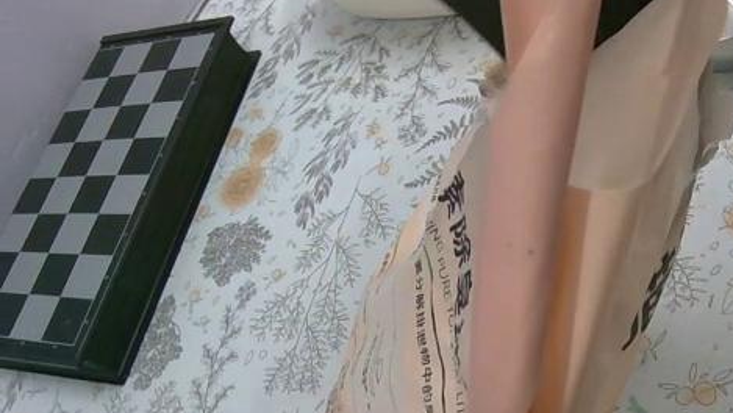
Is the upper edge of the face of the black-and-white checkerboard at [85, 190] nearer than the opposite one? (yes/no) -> No
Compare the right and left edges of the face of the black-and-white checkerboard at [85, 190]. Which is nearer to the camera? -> Right
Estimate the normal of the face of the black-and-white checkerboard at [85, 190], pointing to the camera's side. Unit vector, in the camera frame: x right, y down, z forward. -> [-0.46, -0.56, -0.69]
